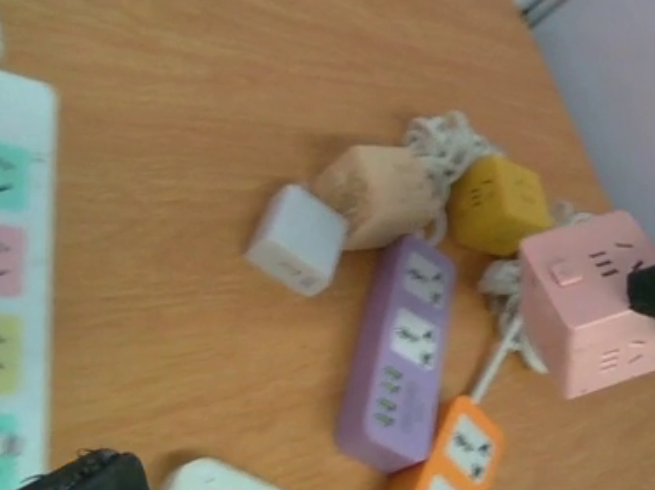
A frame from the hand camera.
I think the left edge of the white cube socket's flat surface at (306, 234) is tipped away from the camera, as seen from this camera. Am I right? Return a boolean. False
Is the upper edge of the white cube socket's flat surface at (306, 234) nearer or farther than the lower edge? Farther
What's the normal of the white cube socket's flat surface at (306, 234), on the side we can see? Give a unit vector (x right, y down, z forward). x=0.54, y=-0.44, z=-0.72
